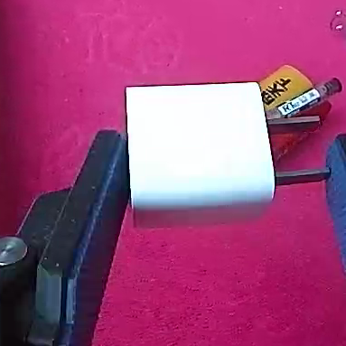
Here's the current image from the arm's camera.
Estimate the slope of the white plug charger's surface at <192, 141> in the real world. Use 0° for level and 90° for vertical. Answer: 20°
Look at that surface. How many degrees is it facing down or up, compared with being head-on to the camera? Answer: 21° up
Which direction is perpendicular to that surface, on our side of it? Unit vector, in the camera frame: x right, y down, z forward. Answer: x=0.03, y=-0.31, z=-0.95
